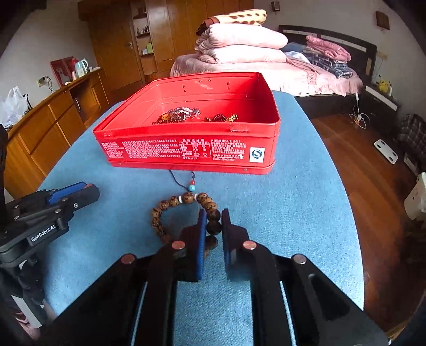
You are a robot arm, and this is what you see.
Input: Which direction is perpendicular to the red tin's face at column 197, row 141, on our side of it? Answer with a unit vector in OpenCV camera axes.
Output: x=-0.16, y=0.73, z=-0.67
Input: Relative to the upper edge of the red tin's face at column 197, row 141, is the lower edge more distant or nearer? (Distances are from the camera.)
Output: More distant
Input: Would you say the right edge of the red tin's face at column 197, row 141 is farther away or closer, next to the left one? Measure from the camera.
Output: Closer
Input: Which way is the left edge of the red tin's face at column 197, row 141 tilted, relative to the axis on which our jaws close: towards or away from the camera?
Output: Away from the camera
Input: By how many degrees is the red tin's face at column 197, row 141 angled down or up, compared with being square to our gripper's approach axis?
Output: Down by 33 degrees
